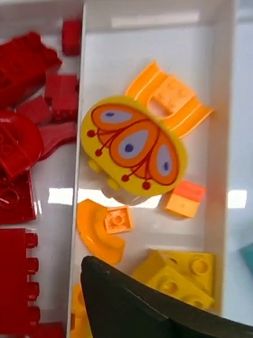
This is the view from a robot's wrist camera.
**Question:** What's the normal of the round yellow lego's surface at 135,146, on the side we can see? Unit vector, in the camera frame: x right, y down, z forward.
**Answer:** x=-0.05, y=-0.02, z=-1.00

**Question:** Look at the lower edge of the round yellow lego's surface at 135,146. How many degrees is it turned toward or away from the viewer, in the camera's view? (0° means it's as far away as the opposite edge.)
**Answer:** Toward by 4°

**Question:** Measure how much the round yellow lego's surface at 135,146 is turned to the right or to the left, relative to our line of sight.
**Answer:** Left by 2°

